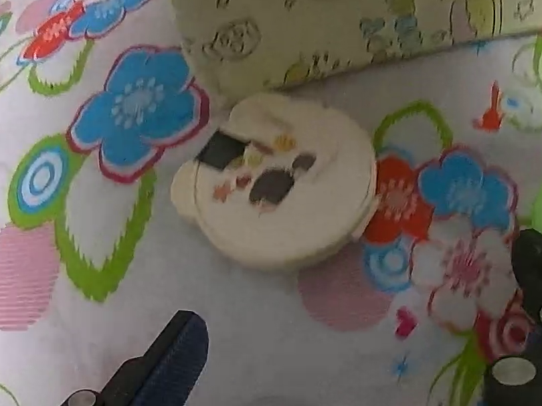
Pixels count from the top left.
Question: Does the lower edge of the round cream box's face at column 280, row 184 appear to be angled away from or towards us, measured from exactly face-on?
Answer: Towards.

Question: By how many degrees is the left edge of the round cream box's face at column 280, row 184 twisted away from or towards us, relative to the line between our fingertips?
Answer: 1 deg away.

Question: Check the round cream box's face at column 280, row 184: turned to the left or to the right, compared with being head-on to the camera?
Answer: Left.

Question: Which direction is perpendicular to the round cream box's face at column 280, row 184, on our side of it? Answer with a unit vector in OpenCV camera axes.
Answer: (-0.20, -0.48, -0.86)

